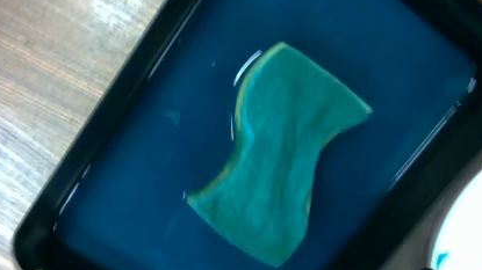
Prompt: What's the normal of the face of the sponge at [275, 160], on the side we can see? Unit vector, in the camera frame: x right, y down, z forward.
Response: (0.01, 0.17, -0.98)

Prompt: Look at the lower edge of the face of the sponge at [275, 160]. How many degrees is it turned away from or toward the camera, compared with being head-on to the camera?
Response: 14 degrees away.

